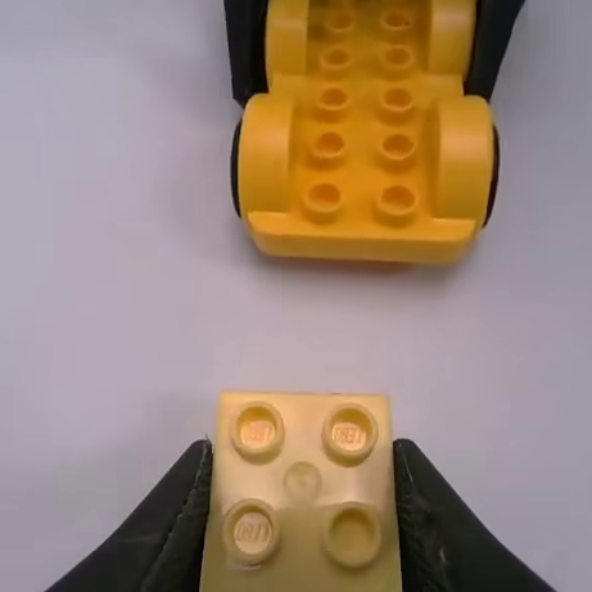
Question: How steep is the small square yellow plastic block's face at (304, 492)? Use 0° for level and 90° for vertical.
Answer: 7°

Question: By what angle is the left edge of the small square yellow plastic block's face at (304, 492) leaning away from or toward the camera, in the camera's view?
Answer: 2° away

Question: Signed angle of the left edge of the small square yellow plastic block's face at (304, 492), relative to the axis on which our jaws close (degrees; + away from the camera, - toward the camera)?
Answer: 3

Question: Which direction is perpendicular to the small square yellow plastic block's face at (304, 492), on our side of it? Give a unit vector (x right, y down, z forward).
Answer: (-0.05, -0.37, -0.93)

